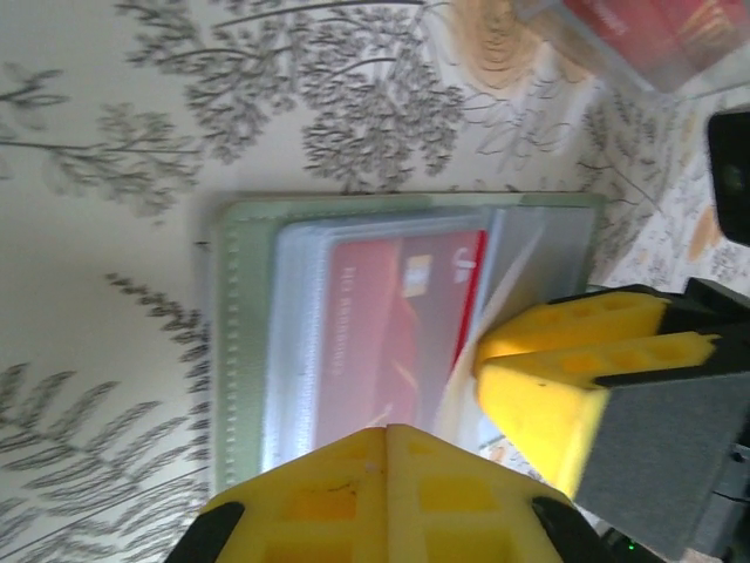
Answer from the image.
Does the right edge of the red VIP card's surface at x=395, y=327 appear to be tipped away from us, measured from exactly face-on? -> yes
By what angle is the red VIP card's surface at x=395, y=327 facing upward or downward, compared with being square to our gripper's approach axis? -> up by 3 degrees
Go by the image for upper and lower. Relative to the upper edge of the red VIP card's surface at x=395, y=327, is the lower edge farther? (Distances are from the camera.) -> yes
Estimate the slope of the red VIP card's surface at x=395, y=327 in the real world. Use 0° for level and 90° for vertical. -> 2 degrees
